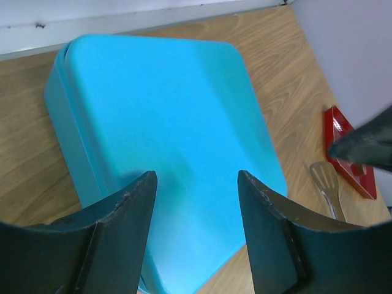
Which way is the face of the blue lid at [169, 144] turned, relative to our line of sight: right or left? right
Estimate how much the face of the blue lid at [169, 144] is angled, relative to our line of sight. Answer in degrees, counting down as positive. -18
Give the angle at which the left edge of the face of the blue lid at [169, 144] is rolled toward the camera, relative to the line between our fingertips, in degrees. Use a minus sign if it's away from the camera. 38
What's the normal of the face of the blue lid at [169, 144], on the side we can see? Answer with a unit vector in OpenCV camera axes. x=0.61, y=-0.25, z=-0.75
